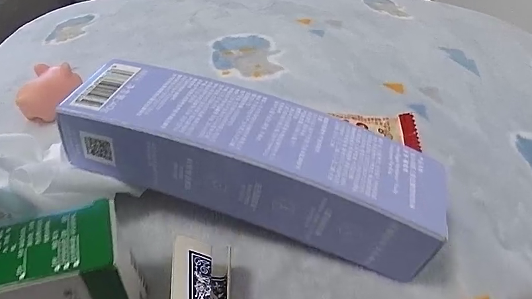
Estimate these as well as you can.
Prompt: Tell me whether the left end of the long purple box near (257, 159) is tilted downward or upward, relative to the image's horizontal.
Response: Up

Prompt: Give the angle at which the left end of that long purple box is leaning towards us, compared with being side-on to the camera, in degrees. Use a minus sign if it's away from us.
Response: -9

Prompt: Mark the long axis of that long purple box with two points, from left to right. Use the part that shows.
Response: (60, 100) and (445, 242)

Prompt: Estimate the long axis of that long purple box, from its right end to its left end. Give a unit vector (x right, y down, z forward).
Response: (-0.93, -0.34, 0.11)

